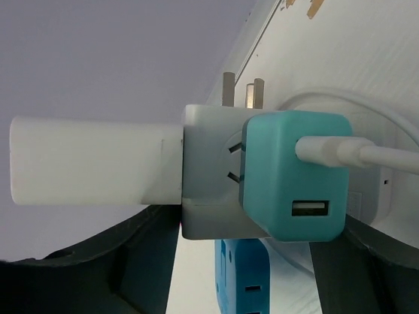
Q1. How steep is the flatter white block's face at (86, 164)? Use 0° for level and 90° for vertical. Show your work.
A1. Normal (right, down, forward): [0.11, -0.02, -0.99]
Up: [-0.77, -0.01, -0.64]
Result: 56°.

